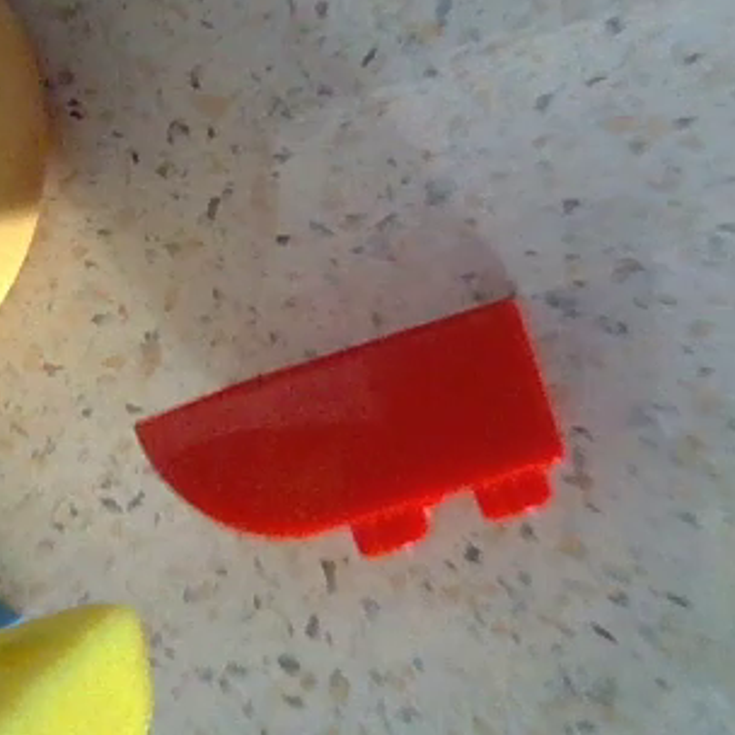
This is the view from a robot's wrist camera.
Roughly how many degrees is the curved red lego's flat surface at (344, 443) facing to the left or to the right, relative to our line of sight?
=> 13 degrees to the left.
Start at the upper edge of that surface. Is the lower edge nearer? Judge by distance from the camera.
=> No.
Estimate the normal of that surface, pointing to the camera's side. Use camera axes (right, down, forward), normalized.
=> (-0.19, 0.13, -0.97)
